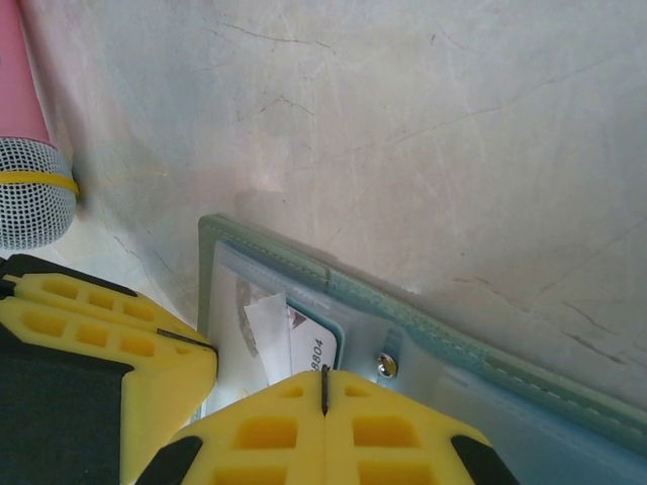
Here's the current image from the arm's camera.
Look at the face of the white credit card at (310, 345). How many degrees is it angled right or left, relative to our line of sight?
Left by 40°.
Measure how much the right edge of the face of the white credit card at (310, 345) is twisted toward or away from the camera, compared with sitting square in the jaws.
Toward by 37°.
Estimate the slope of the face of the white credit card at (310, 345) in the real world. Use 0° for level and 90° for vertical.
8°.
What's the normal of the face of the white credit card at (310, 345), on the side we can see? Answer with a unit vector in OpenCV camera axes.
(-0.60, 0.06, -0.80)
